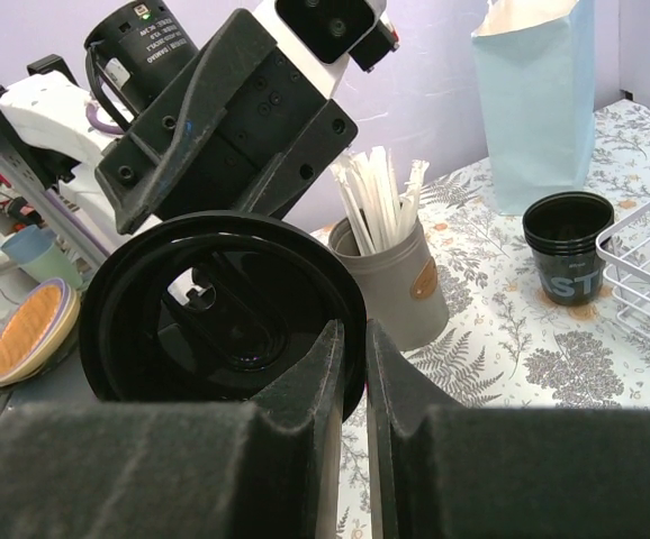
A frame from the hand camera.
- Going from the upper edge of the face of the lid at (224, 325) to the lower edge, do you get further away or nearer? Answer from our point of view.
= further away
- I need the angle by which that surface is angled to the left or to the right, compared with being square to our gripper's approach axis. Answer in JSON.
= {"direction": "right", "degrees": 2}
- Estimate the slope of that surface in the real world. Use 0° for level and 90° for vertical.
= 68 degrees
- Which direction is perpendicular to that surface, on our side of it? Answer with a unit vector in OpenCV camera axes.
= x=-0.05, y=0.26, z=-0.96
